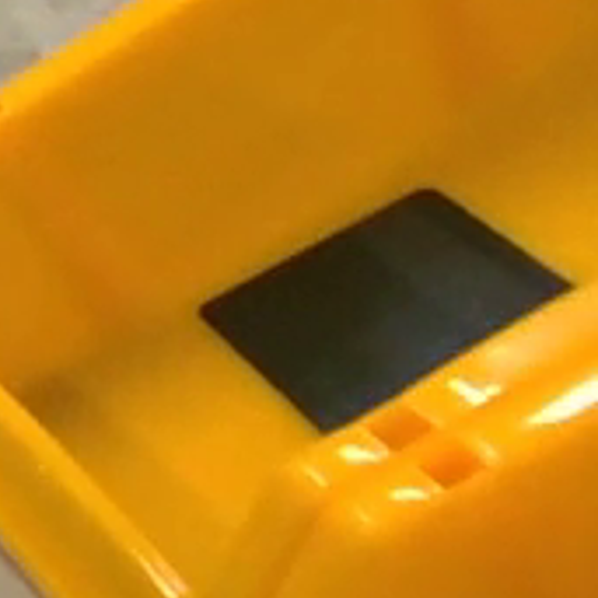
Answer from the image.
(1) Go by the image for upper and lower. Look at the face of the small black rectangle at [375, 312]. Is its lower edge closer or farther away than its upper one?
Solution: closer
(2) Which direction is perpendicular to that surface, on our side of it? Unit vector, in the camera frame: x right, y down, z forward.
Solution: [-0.19, -0.59, -0.79]
